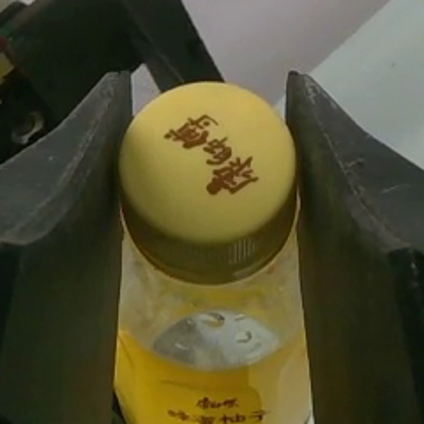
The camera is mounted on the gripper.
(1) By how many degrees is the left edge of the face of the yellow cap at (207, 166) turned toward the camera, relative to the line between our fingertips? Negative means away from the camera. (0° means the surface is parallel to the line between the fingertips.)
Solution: -1
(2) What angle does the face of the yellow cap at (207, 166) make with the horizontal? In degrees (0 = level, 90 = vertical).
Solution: 43 degrees
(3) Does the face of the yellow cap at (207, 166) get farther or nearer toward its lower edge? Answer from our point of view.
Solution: Nearer
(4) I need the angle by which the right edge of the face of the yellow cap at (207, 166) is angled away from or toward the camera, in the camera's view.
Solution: Toward the camera by 3 degrees
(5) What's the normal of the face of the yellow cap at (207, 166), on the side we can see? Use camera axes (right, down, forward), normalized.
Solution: x=-0.04, y=-0.32, z=-0.95
